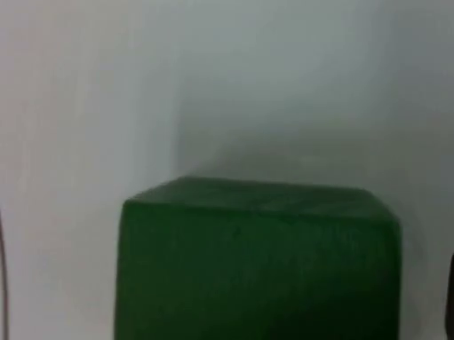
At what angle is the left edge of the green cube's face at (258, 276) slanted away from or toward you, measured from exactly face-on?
7° away from me
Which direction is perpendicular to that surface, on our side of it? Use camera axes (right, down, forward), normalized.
[-0.17, -0.03, -0.98]
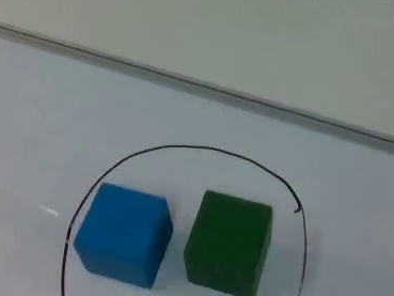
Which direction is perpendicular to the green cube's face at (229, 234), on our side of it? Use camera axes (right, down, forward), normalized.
[-0.05, -0.53, -0.85]
